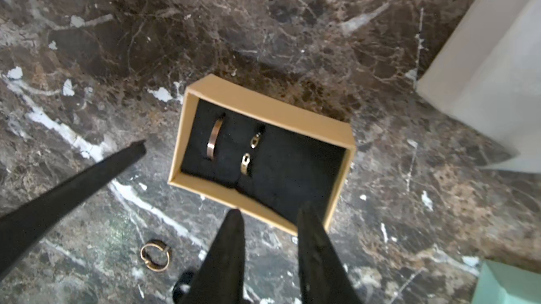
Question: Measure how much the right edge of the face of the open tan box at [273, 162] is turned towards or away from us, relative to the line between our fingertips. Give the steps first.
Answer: Normal (right, down, forward): x=-0.28, y=0.35, z=-0.89
Line between the fingertips: x=1.00, y=0.01, z=0.00
Result: 16° towards us.

